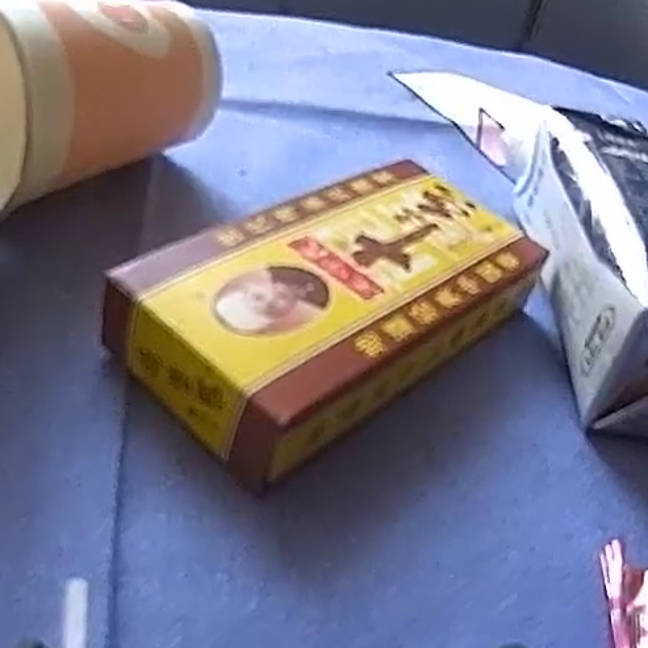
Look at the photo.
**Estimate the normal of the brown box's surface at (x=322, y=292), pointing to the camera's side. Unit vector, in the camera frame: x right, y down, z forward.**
x=0.24, y=-0.74, z=-0.63

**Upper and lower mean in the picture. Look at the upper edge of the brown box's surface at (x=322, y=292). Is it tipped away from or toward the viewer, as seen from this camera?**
away from the viewer

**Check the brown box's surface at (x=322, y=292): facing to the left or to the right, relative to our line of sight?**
to the right

